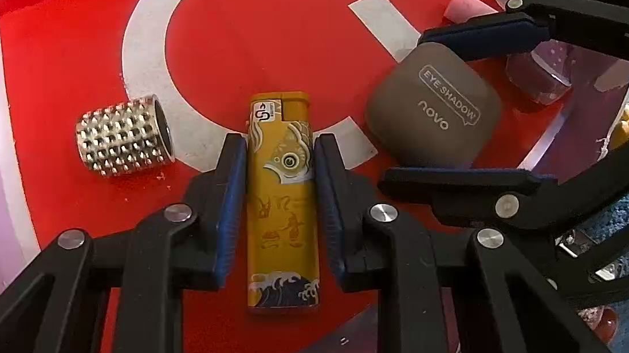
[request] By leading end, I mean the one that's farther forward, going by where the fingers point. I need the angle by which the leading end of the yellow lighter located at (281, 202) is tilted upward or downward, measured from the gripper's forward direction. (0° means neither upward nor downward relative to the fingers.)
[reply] Upward by 39 degrees.
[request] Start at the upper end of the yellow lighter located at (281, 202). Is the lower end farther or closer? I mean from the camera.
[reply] Closer.
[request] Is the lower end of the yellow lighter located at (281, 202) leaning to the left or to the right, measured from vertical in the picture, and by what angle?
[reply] 0 degrees.
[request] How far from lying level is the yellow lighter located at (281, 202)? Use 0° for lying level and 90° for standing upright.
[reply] 2 degrees.
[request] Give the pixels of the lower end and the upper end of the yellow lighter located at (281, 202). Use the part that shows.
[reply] (282, 311) and (280, 91)
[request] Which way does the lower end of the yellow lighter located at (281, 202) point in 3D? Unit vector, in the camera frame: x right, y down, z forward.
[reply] x=0.05, y=0.96, z=-0.27
